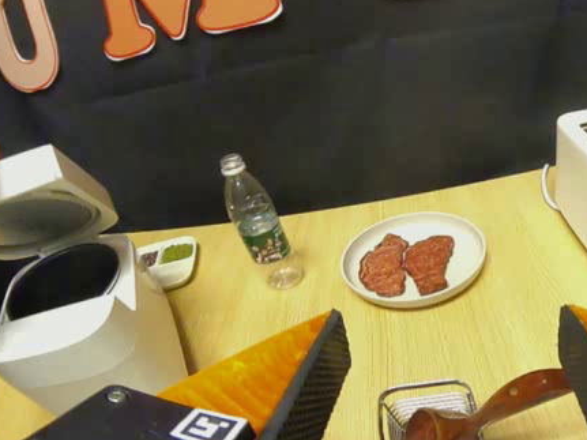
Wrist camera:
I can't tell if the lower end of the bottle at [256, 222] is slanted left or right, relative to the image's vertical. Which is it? Right.
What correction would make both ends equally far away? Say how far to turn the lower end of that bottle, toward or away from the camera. Turn it toward the camera by 21°.
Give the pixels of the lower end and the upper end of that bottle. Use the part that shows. [289, 287] and [228, 155]
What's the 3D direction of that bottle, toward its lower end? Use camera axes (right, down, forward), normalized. (0.32, 0.87, 0.38)
